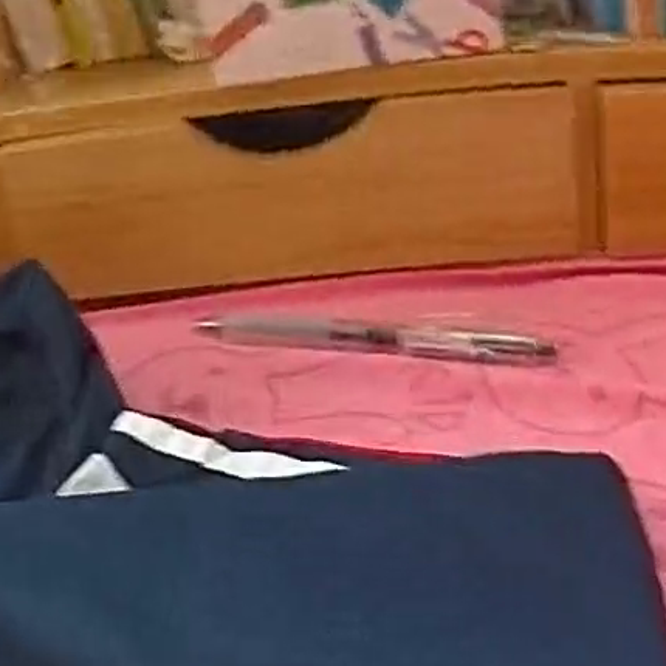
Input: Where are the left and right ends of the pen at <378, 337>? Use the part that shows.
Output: <195, 324> and <558, 353>
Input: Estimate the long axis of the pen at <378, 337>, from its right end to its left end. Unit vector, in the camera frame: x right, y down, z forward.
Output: (-0.96, -0.06, 0.27)
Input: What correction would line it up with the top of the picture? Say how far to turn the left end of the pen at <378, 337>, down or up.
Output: turn it 5° down
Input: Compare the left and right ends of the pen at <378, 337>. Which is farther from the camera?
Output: the left end
